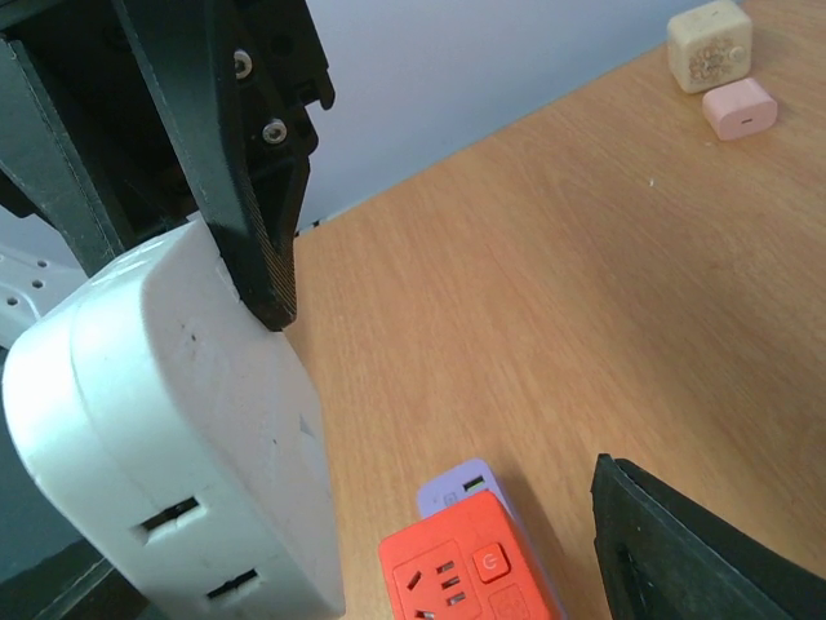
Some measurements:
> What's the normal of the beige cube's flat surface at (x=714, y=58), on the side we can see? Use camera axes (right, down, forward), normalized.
(-0.07, 0.74, -0.67)
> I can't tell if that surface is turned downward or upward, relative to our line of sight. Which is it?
down
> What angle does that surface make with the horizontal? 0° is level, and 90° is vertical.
89°
